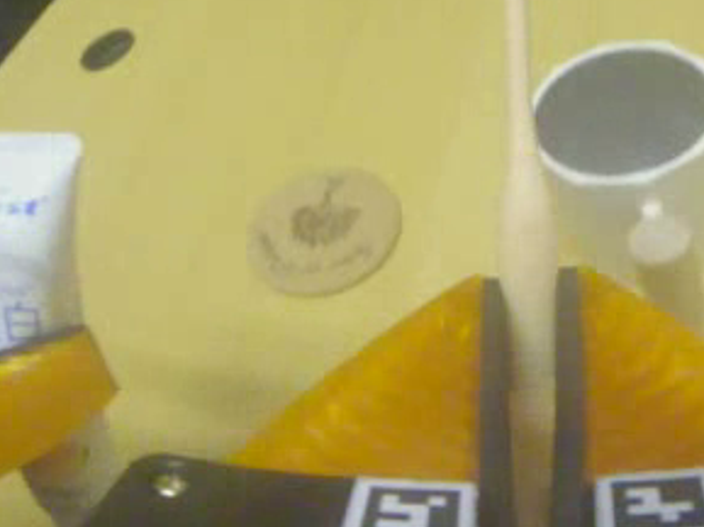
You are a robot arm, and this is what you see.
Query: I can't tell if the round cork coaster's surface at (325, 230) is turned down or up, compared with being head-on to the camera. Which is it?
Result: Up.
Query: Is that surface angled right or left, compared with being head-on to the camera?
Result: Left.
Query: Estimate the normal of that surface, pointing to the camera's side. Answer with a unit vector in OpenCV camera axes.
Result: [-0.39, -0.47, -0.79]
